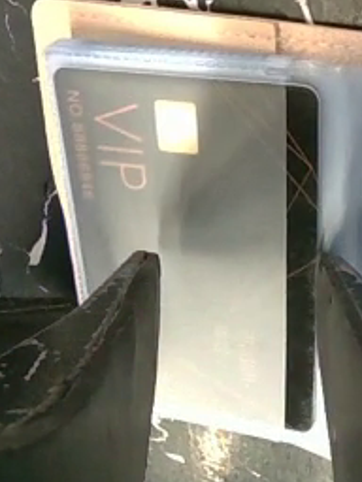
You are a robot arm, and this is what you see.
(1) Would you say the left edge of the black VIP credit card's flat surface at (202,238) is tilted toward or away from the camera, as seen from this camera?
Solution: away from the camera
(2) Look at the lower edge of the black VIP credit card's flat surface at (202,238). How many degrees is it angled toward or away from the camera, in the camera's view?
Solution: away from the camera by 33 degrees
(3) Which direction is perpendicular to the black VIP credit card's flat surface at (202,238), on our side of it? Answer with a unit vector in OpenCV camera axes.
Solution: [-0.41, 0.51, -0.76]
